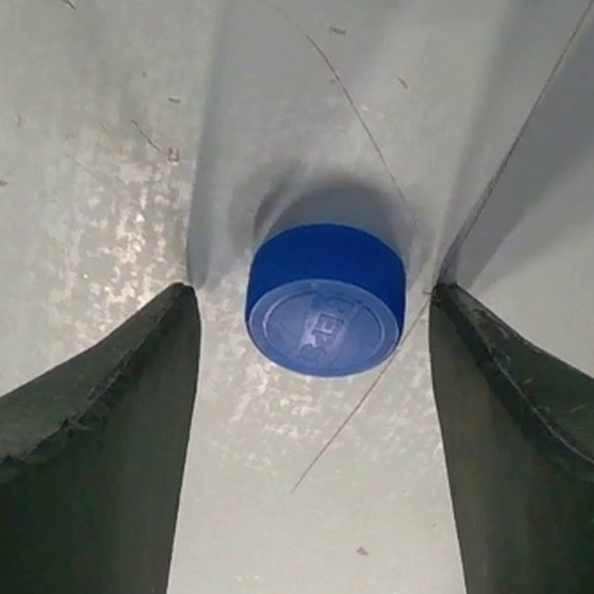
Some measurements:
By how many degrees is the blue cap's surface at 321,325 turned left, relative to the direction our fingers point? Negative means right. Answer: 3
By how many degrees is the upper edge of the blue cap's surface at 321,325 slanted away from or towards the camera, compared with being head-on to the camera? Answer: towards by 48°
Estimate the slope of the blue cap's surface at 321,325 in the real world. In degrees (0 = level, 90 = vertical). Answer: 2°
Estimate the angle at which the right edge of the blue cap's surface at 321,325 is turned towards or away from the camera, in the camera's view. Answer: towards by 5°
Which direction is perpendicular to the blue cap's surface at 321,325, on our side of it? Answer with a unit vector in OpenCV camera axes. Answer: x=-0.08, y=0.71, z=-0.70
